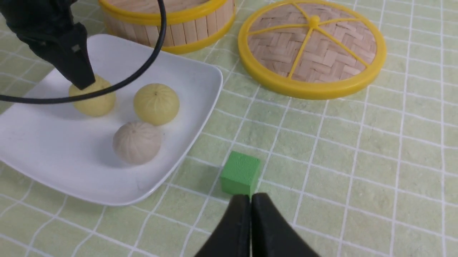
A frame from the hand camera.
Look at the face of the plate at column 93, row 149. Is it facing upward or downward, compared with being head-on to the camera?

upward

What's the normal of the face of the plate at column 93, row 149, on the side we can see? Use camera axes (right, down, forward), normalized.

x=-0.02, y=-0.62, z=-0.79

